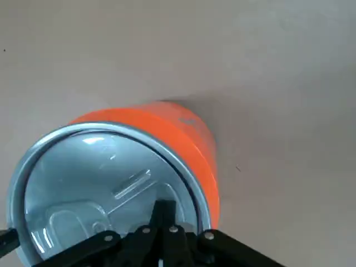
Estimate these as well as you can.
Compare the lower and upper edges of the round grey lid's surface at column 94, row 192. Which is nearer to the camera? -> Upper
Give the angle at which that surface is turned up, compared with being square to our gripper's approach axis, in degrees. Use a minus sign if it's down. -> -3
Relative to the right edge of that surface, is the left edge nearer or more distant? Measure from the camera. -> More distant
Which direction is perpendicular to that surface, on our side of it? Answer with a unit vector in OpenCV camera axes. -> (-0.14, 0.16, -0.98)
